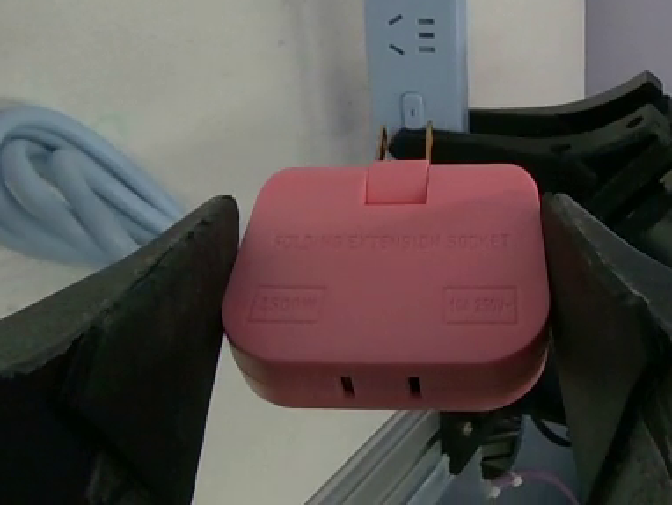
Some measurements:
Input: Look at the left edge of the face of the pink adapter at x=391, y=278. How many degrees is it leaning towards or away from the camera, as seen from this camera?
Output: Away by 7 deg.
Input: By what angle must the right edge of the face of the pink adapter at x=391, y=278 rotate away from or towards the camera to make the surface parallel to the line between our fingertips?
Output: Turn it away from the camera by 4 deg.
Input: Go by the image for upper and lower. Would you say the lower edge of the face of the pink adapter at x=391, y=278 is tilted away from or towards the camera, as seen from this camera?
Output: Towards.
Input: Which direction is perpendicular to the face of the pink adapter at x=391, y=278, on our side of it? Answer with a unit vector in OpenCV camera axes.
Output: [-0.16, -0.59, -0.80]
